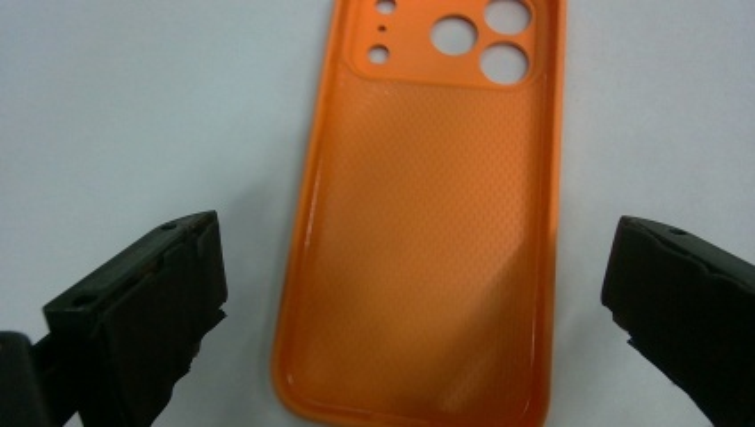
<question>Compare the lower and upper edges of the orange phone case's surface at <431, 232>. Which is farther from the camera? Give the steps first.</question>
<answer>Normal (right, down, forward): x=-0.06, y=-0.23, z=-0.97
Result: the upper edge</answer>
